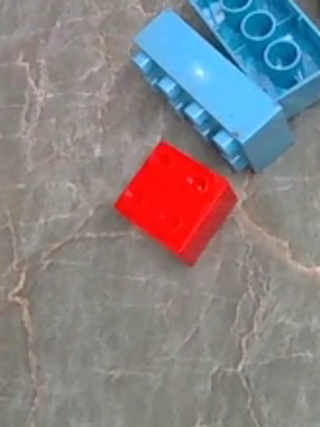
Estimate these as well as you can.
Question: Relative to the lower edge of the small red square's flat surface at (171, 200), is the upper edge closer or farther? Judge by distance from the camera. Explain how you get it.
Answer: Normal (right, down, forward): x=-0.26, y=-0.27, z=-0.92
Result: farther

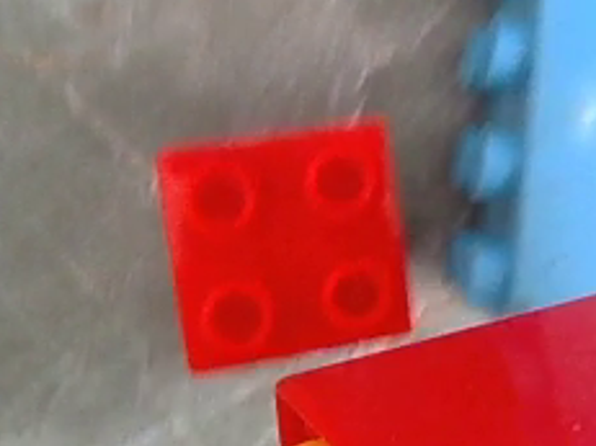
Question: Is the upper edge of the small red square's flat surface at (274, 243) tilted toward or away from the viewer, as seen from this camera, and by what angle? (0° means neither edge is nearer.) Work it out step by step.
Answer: Normal (right, down, forward): x=0.01, y=0.07, z=-1.00
Result: toward by 5 deg

